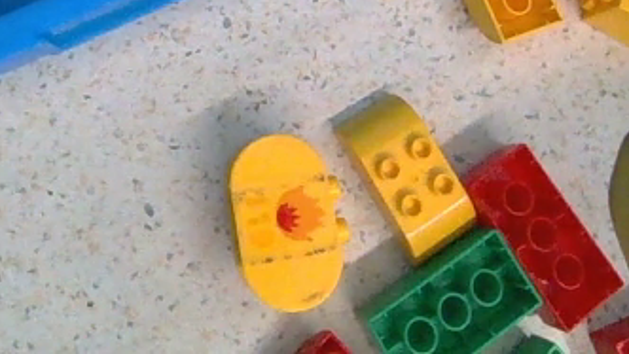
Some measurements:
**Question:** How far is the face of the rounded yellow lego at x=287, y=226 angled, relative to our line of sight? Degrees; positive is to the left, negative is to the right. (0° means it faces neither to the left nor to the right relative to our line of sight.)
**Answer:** -7

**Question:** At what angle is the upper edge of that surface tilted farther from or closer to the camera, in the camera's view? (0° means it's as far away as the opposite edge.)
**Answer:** 3° closer to the camera

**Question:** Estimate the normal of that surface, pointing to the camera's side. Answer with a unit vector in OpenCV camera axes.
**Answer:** (0.16, 0.00, -0.99)

